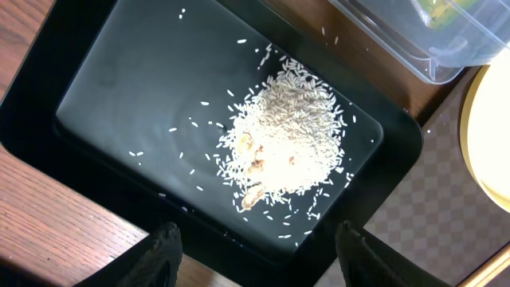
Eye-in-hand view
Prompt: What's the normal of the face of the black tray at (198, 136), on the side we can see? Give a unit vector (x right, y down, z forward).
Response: x=0.02, y=0.19, z=-0.98

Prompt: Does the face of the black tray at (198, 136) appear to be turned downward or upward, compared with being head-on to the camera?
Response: down

